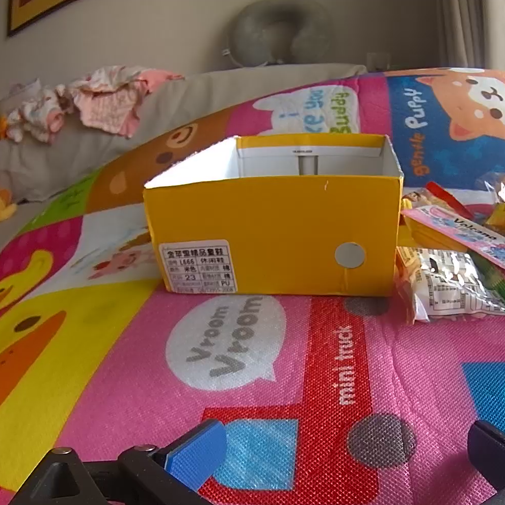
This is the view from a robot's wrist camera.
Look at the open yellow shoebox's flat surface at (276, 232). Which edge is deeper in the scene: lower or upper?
the lower edge
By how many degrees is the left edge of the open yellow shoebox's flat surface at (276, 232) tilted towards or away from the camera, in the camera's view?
away from the camera by 12°
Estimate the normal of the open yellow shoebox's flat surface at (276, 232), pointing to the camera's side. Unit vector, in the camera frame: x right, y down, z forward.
(-0.23, 0.44, -0.87)
